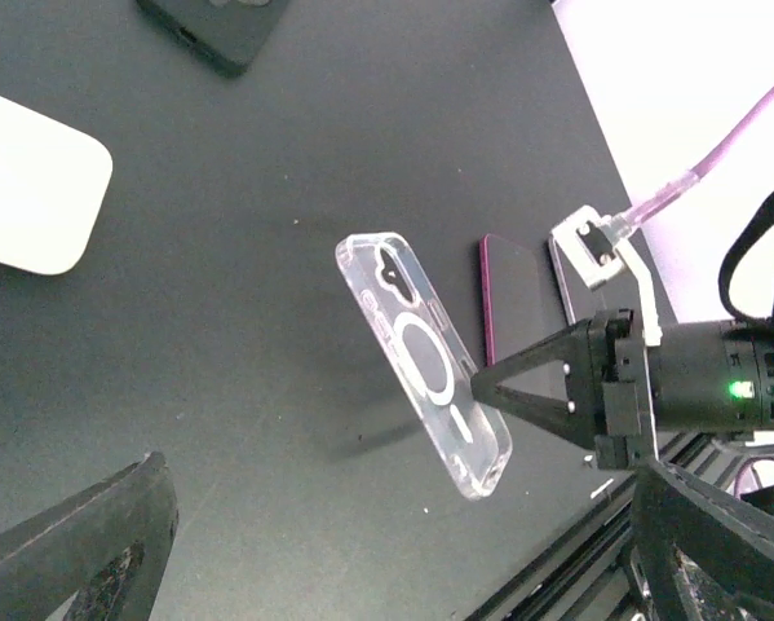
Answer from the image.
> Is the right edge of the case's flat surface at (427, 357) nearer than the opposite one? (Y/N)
N
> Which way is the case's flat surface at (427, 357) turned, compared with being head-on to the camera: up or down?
up
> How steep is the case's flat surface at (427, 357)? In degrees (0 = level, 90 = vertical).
13 degrees
